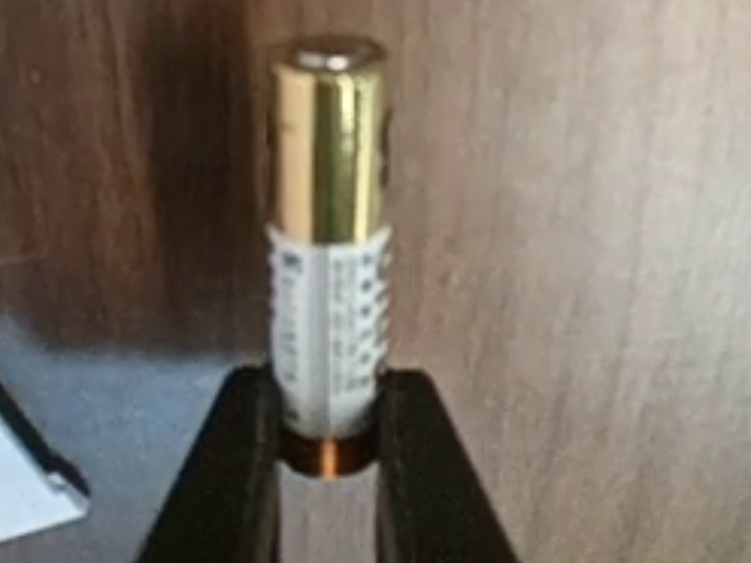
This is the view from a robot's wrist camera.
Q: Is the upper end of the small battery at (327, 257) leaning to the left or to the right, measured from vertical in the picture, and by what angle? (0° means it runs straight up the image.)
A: to the right by 1 deg
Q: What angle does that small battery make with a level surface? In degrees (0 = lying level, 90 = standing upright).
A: 4 deg
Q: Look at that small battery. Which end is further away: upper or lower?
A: the lower end
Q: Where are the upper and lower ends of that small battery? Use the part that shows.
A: (330, 37) and (323, 476)
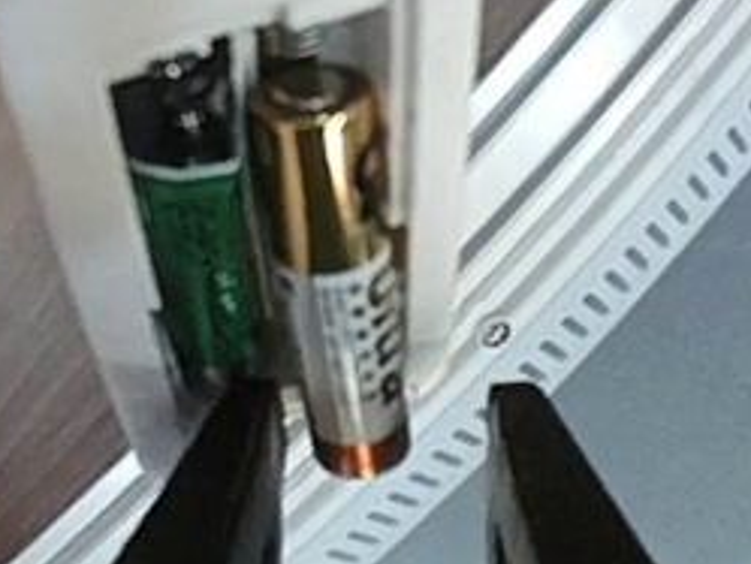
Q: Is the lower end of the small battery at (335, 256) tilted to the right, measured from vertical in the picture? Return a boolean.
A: true
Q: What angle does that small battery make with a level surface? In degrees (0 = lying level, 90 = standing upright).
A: 2 deg
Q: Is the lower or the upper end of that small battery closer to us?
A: the upper end
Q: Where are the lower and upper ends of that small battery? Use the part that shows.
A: (369, 478) and (305, 34)
